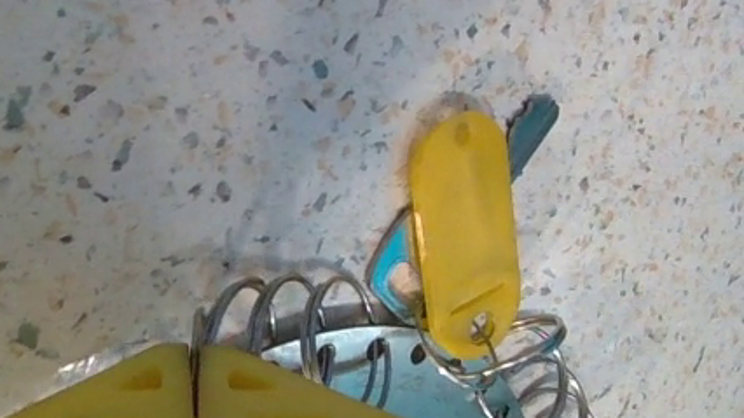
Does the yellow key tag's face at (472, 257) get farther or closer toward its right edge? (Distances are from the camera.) farther
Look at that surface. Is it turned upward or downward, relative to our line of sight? downward
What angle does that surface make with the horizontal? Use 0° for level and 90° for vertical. 4°
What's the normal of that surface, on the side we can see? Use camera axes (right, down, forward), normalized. x=0.62, y=0.25, z=-0.74
